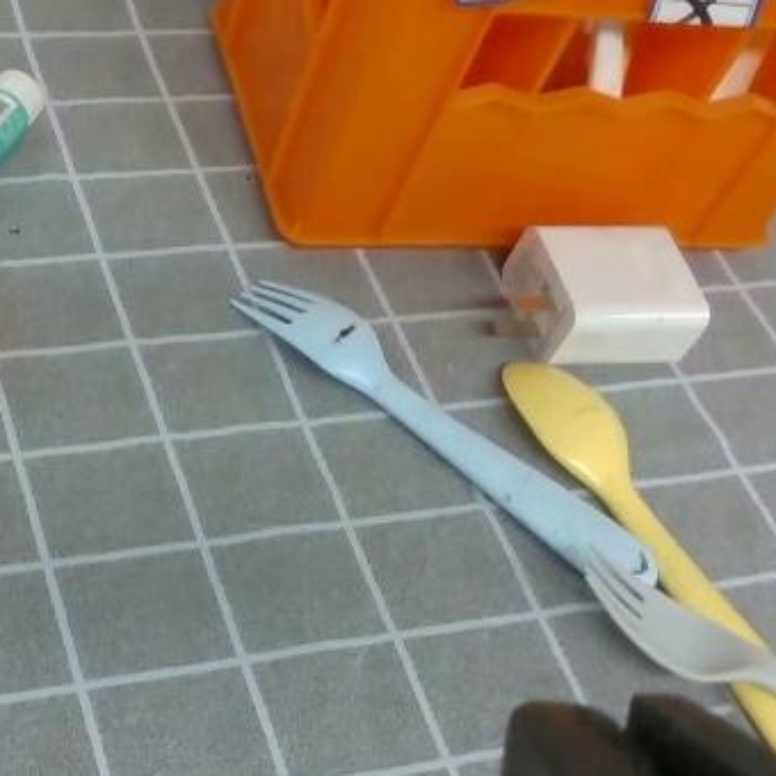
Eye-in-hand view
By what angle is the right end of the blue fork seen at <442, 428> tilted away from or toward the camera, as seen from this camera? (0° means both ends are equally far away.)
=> 7 deg toward.
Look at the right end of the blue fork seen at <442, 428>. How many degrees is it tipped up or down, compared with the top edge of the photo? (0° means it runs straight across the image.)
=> 38 deg down.
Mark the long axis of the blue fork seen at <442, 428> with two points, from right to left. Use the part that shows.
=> <647, 590> and <252, 278>
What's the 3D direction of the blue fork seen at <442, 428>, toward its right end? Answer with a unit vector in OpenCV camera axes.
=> x=0.76, y=0.63, z=-0.16
